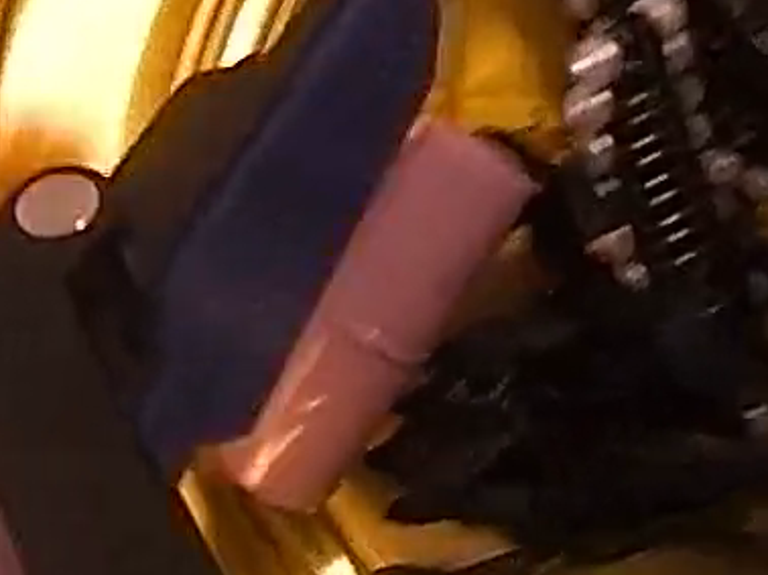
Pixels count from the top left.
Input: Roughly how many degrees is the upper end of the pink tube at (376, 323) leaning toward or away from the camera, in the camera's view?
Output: 19 degrees toward.
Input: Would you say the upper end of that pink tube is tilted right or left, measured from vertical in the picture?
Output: Right.
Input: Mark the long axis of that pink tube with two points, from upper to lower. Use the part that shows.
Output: (488, 138) and (268, 504)
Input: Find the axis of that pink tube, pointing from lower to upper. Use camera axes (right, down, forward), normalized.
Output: [0.50, -0.82, -0.29]
